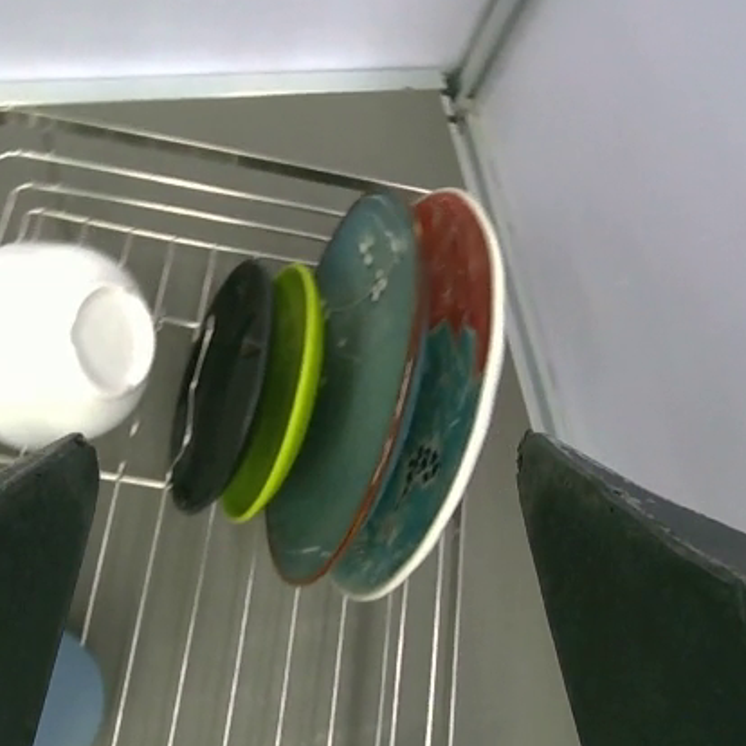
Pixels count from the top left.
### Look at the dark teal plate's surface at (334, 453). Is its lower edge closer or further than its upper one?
closer

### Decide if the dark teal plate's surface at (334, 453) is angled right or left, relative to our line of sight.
left

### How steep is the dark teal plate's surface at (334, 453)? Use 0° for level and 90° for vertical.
72°

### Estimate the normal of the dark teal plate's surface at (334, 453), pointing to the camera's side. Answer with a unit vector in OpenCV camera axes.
[-0.86, -0.24, -0.46]

